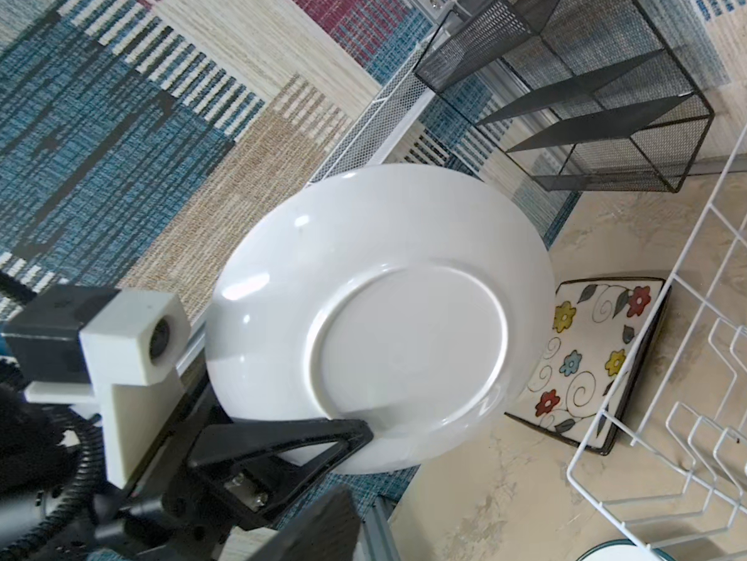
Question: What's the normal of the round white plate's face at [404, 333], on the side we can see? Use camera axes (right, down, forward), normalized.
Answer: (0.02, 0.35, -0.93)

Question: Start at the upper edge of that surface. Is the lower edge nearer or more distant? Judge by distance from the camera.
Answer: More distant

